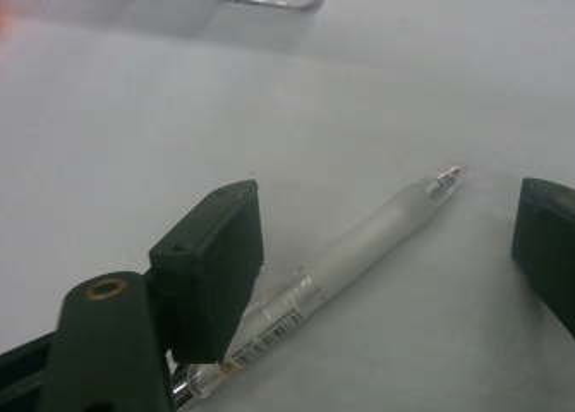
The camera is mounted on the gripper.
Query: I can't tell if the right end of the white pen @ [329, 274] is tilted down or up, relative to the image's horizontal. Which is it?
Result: Up
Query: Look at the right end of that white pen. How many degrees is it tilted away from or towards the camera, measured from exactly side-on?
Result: 5° away from the camera
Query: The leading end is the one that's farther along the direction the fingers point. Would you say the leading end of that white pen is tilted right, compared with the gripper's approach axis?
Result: Yep
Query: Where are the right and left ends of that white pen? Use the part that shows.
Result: [459, 165] and [175, 402]
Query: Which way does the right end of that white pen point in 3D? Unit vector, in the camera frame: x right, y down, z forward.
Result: x=0.79, y=-0.61, z=0.09
